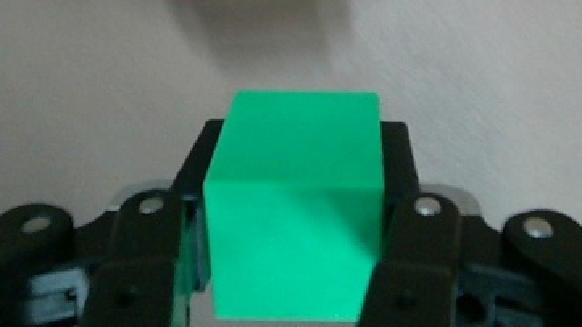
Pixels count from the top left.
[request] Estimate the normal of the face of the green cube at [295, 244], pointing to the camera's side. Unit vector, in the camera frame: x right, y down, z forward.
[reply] (-0.09, 0.52, -0.85)
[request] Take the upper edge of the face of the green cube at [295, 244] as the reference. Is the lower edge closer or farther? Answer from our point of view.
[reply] farther
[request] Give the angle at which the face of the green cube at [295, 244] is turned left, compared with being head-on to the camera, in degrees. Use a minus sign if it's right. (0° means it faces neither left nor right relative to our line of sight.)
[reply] 5
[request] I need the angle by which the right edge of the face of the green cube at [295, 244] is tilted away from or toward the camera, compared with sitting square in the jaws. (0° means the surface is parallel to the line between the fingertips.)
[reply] 1° toward the camera
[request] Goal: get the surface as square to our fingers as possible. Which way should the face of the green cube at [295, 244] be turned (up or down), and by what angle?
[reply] turn it 7° up
